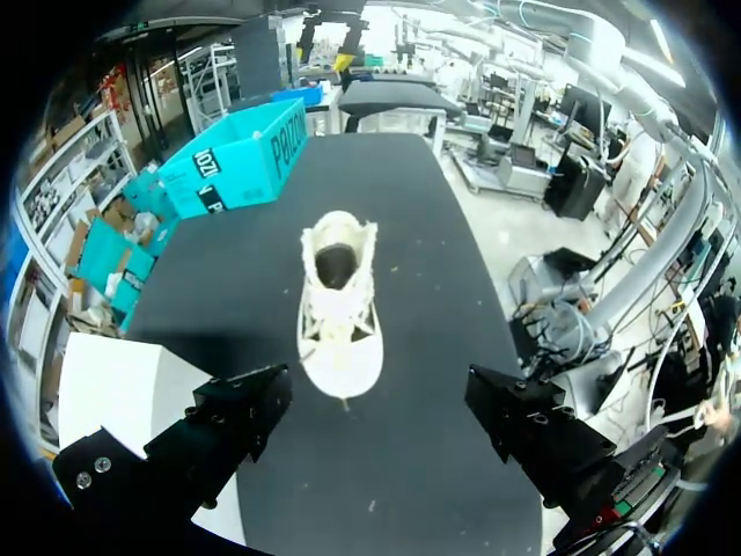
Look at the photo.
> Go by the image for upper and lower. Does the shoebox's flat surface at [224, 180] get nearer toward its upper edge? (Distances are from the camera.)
Yes.
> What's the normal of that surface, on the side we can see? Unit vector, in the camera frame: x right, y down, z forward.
[0.09, 0.79, -0.60]
